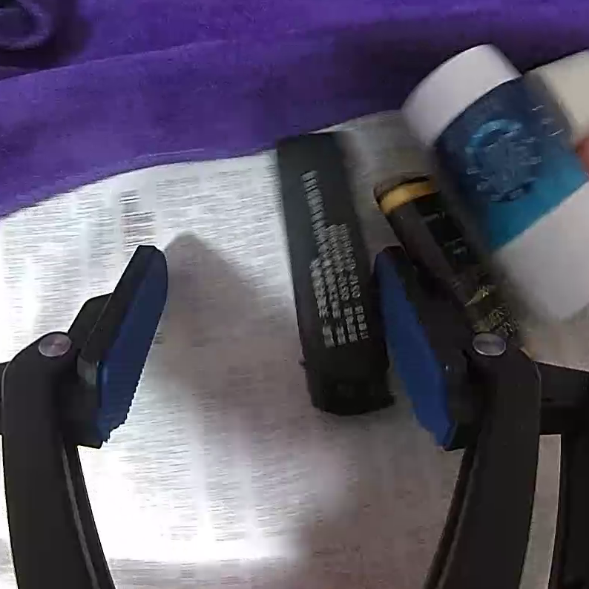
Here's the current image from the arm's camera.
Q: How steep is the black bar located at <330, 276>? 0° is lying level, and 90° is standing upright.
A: 1°
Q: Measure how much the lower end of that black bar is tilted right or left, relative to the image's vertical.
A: 9° right
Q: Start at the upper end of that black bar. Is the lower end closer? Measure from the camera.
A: yes
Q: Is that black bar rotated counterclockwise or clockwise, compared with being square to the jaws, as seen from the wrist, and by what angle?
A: 9° counterclockwise
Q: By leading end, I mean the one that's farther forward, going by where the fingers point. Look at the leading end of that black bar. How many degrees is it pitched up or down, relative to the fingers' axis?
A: 46° up
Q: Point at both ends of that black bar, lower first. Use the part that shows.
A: <350, 416> and <306, 135>
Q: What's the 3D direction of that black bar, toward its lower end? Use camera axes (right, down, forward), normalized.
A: x=0.13, y=0.98, z=-0.14
